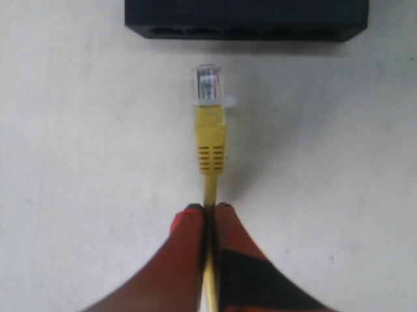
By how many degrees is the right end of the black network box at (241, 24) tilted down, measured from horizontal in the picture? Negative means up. 0
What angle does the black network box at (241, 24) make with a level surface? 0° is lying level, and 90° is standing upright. 1 deg.
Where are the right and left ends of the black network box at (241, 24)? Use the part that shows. (367, 23) and (125, 23)
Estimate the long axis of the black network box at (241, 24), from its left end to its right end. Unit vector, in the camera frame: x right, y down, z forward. x=0.99, y=0.06, z=-0.14
